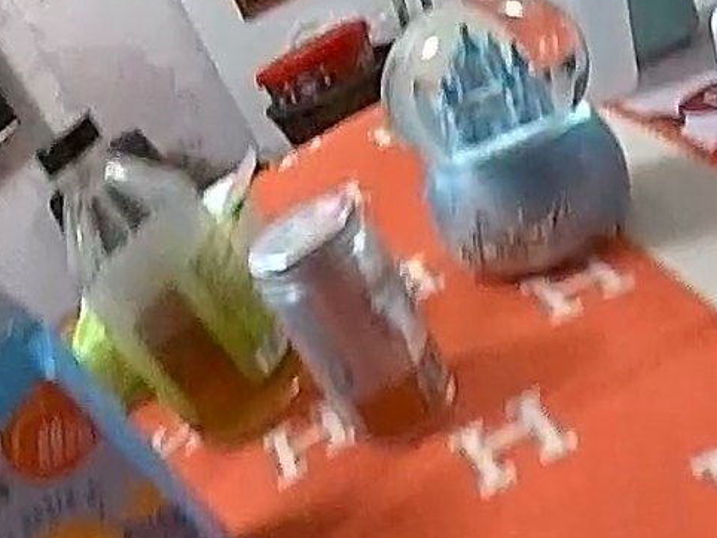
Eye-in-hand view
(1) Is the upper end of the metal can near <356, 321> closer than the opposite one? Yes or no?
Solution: yes
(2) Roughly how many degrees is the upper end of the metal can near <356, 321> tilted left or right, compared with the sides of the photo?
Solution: left by 28 degrees
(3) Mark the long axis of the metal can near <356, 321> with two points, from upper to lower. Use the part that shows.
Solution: <296, 207> and <420, 436>
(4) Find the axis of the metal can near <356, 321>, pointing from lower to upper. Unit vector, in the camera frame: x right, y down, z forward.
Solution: x=-0.44, y=-0.82, z=-0.36
